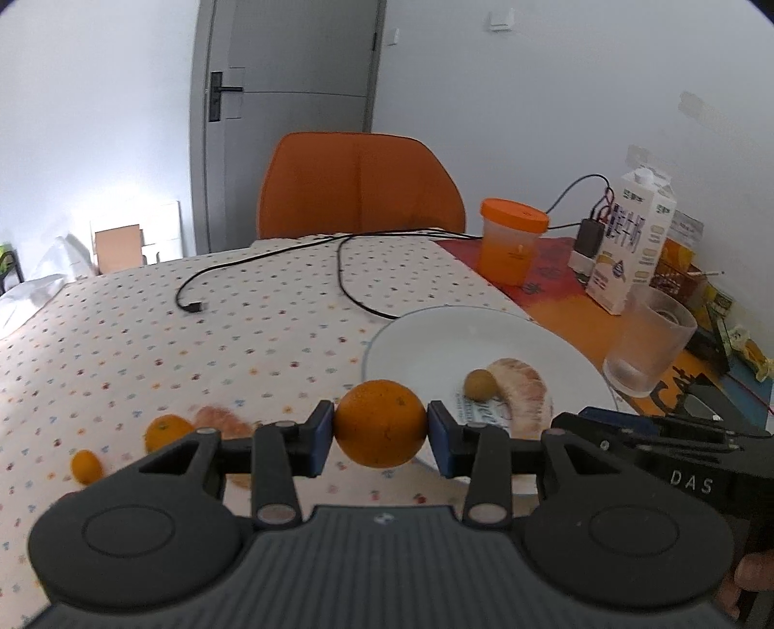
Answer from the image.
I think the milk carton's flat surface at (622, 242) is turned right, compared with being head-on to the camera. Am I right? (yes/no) no
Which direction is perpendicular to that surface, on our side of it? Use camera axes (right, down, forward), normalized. x=-0.96, y=0.04, z=-0.28
